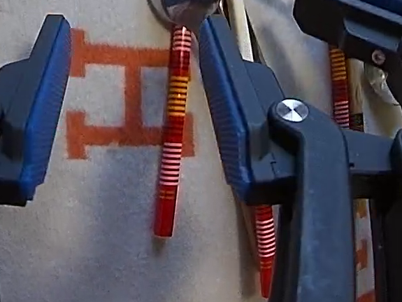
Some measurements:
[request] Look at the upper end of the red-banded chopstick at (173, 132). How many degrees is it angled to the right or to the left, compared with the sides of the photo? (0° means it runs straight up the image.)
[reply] to the right by 6°
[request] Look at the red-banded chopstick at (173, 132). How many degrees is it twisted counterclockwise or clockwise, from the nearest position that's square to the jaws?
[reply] clockwise by 8°
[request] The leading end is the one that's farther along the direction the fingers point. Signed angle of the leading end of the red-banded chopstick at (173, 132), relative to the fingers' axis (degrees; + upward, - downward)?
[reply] 48
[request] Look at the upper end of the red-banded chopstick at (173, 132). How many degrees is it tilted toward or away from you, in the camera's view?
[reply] toward me by 1°
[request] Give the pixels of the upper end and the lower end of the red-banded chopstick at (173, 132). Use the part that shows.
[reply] (182, 26) and (161, 237)
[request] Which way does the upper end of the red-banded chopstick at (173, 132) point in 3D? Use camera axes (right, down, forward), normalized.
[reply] x=0.07, y=-1.00, z=-0.06
